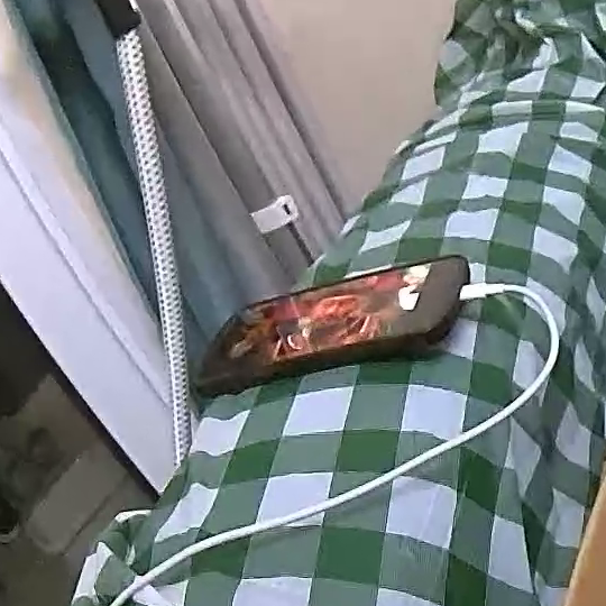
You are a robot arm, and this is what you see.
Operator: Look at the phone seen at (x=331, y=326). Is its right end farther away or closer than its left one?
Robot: Closer
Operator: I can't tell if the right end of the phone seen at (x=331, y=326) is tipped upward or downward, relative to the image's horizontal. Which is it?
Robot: Upward
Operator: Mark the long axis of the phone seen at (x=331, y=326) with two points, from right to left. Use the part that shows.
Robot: (x=473, y=291) and (x=191, y=369)
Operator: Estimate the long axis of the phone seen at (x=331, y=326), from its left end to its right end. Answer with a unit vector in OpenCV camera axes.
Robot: (0.88, -0.23, -0.42)
